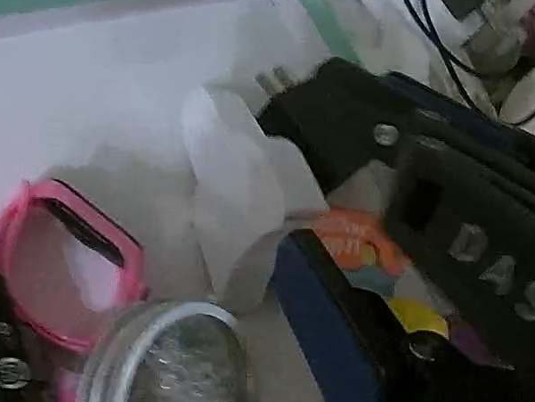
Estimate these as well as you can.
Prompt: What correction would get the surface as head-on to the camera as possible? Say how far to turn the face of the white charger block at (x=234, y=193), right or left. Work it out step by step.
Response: Normal (right, down, forward): [-0.77, -0.09, -0.63]
Result: Turn it 54 degrees right

